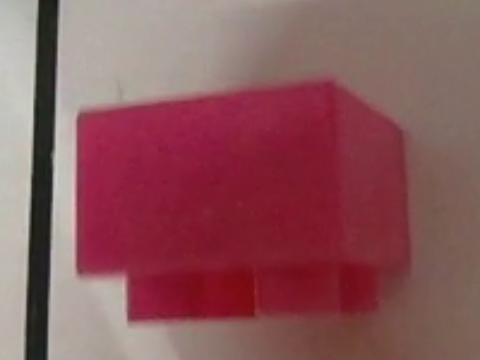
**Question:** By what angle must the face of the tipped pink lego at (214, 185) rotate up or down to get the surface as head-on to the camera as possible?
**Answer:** Turn it down by 7°.

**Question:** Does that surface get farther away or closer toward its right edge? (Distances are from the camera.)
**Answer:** Closer.

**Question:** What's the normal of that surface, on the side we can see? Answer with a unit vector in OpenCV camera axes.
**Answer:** (-0.39, -0.11, -0.91)

